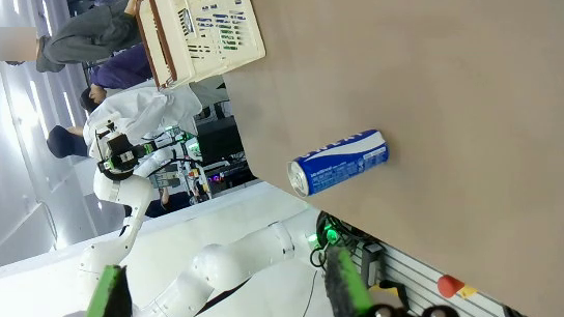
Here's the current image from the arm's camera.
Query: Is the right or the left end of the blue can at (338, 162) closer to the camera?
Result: left
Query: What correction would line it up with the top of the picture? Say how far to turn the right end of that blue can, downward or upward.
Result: turn it down by 25 degrees
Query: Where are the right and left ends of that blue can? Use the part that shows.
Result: (385, 140) and (291, 183)
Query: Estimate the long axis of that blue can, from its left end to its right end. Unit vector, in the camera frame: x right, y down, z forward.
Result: x=0.87, y=-0.36, z=0.33
